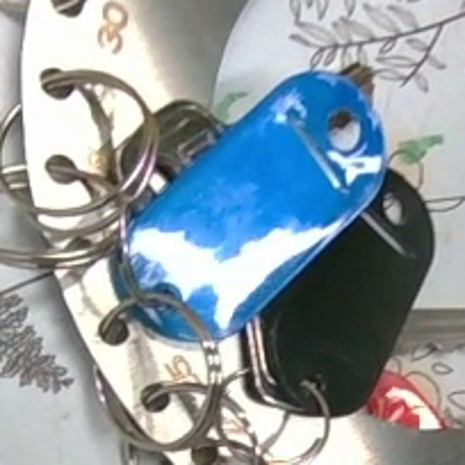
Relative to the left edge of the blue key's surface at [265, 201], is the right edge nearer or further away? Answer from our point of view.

Further away.

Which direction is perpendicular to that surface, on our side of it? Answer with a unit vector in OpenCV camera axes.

[0.29, -0.11, -0.95]

